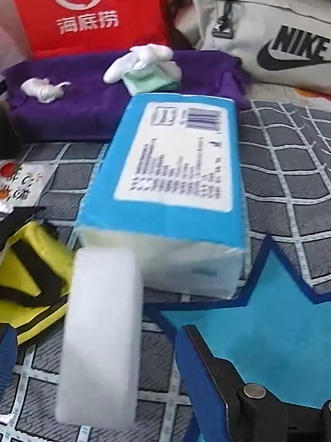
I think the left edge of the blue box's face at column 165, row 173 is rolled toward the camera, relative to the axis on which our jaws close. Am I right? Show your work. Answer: Normal (right, down, forward): x=-0.02, y=-0.65, z=-0.76
Line between the fingertips: x=0.97, y=0.01, z=0.23
Result: no
